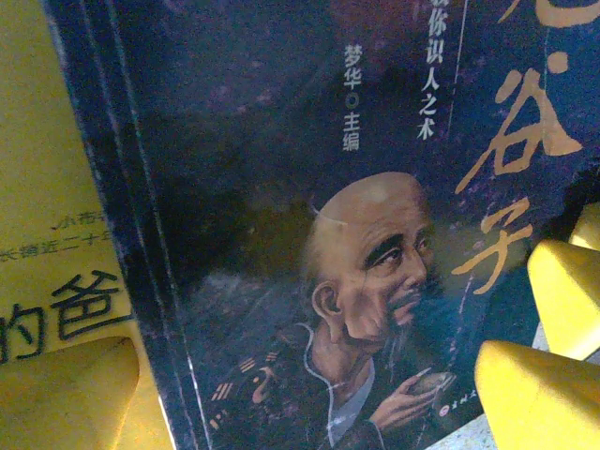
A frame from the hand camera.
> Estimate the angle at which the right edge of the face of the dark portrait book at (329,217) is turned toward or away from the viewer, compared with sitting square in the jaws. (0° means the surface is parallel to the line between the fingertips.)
24° away
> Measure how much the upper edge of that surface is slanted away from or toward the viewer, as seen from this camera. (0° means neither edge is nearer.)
24° toward
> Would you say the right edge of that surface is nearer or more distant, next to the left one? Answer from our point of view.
more distant
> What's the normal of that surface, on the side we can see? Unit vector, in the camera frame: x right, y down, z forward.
x=0.40, y=0.38, z=-0.84
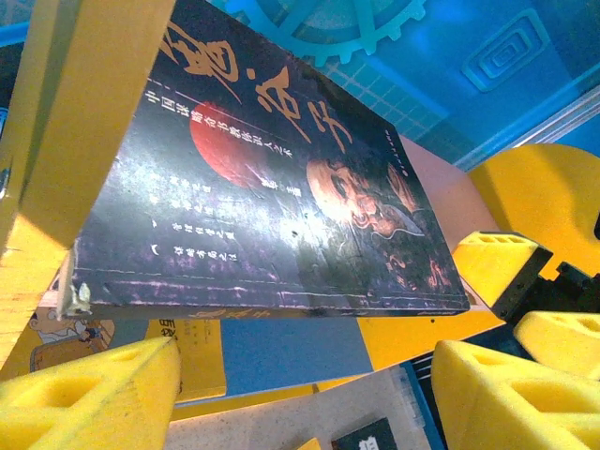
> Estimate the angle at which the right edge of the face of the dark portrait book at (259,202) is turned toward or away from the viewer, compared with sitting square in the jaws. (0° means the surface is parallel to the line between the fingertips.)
41° away
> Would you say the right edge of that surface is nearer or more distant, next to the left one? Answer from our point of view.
more distant
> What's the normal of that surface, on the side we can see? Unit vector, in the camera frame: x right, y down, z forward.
x=0.65, y=-0.45, z=-0.62
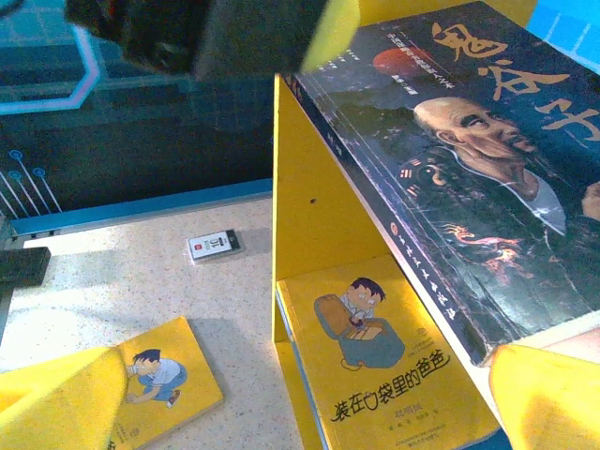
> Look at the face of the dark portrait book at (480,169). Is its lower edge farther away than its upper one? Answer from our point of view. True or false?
false
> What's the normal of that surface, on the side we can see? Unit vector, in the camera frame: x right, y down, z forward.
x=-0.05, y=-0.63, z=-0.78
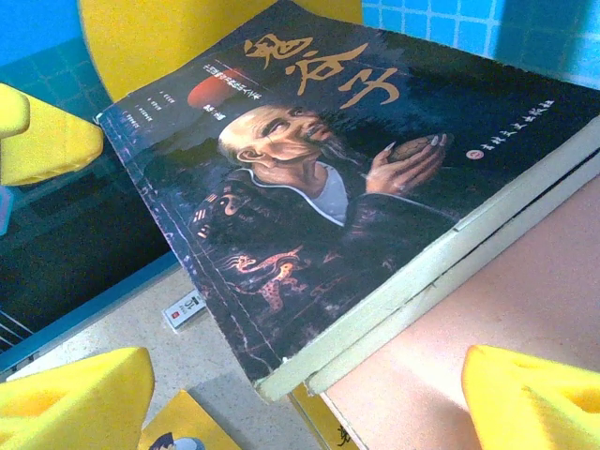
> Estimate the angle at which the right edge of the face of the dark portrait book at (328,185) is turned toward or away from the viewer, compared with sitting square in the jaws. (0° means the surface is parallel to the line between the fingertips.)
13° toward
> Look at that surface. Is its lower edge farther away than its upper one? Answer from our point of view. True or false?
false
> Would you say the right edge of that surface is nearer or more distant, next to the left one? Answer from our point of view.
nearer
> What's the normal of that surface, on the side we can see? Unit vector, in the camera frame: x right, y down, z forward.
x=-0.24, y=-0.66, z=-0.71
